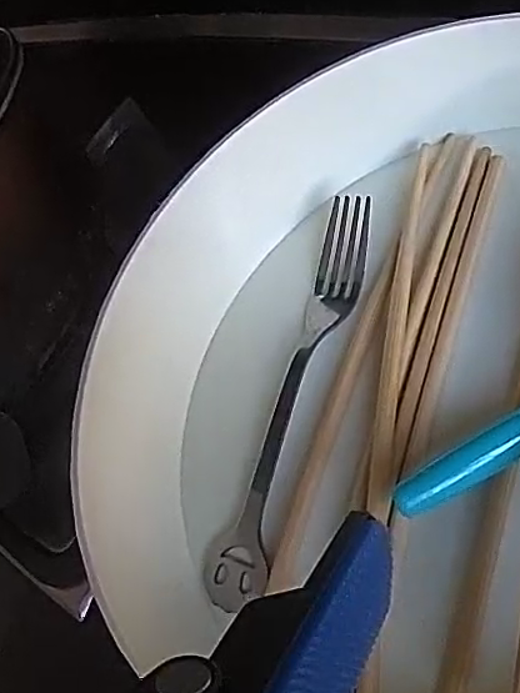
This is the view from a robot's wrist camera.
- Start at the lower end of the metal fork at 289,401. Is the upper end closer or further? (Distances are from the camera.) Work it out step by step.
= Ends: upper 371,198; lower 221,609
Axis, lower to upper (right, down, forward): (0.37, -0.88, 0.31)
Result: further
